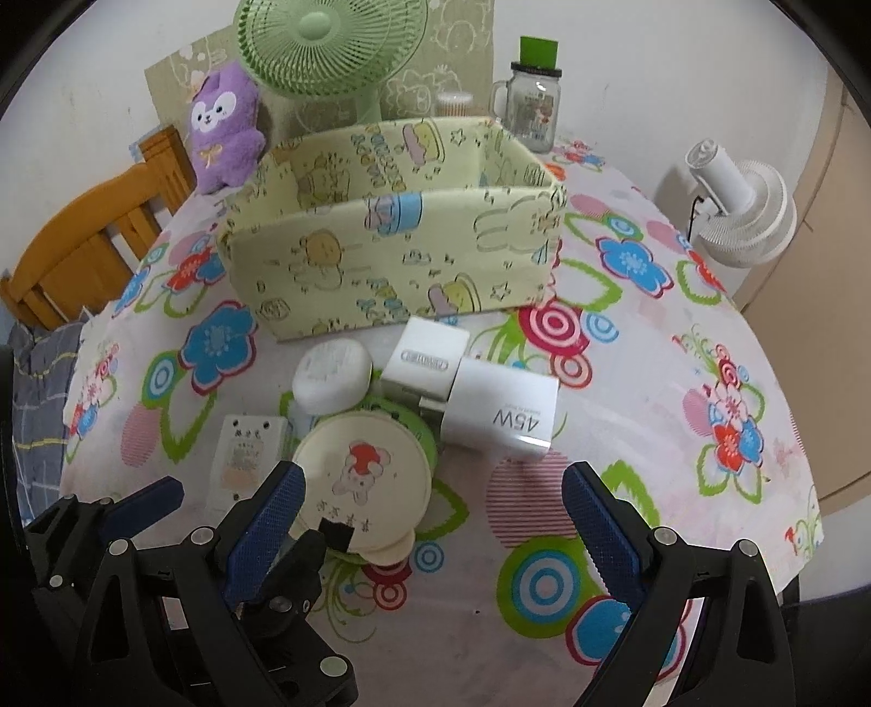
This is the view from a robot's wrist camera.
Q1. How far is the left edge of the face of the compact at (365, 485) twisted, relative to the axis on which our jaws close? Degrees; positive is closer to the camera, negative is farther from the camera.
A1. -2

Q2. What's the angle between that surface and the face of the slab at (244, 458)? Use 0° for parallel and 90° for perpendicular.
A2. 2 degrees

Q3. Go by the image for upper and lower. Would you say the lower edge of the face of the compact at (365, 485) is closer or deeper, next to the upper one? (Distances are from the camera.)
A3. closer

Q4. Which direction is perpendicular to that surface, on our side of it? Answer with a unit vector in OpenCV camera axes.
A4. [-0.03, -0.56, -0.83]

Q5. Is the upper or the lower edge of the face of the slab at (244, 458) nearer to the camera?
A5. the lower edge

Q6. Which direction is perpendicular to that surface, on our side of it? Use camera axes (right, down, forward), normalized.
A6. [-0.03, -0.59, -0.81]

